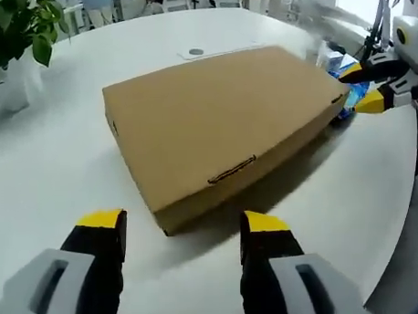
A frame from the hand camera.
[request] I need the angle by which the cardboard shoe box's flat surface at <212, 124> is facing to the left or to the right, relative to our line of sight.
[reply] 7 degrees right
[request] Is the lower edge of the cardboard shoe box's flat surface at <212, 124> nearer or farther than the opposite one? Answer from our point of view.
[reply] nearer
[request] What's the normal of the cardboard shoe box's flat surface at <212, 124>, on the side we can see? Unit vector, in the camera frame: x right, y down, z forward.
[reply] (0.08, -0.57, -0.82)
